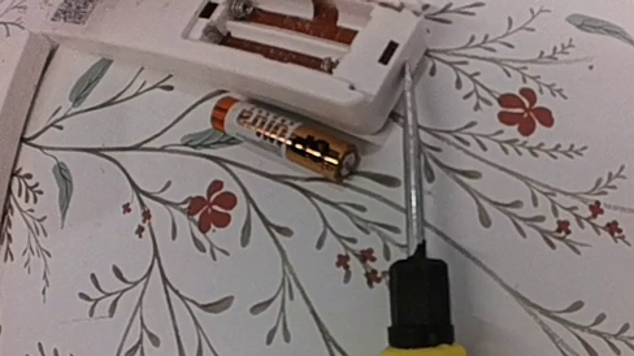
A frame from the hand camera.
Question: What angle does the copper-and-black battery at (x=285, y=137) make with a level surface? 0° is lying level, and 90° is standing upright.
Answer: 1 degree

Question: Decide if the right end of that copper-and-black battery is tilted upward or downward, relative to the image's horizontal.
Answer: down

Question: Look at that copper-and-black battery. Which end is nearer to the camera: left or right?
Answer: right

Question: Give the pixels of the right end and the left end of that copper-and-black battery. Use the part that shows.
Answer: (x=356, y=169) and (x=214, y=106)

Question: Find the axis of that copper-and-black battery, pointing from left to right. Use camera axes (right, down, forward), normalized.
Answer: (0.82, 0.40, -0.41)

